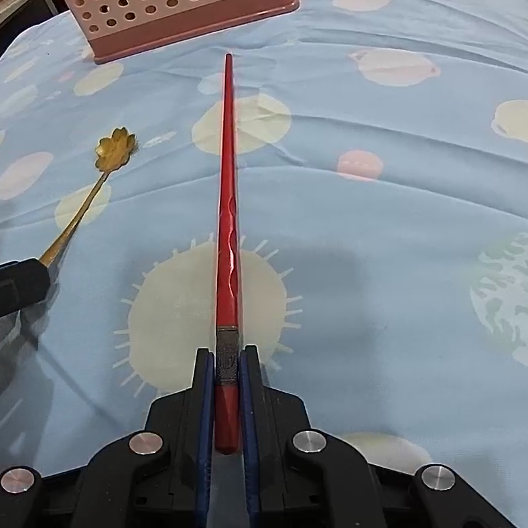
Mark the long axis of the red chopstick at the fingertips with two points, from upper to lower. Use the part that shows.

(228, 54) and (227, 453)

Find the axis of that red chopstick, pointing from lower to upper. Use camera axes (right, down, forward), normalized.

x=-0.05, y=-0.79, z=0.61

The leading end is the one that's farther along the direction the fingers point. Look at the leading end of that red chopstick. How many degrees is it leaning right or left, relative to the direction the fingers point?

0°.

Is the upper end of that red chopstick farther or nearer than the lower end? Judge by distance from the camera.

Farther.

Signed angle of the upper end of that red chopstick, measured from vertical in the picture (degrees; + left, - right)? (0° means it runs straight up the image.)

0

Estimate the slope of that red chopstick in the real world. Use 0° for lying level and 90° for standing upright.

3°.

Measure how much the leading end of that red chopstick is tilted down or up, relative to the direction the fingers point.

37° up.

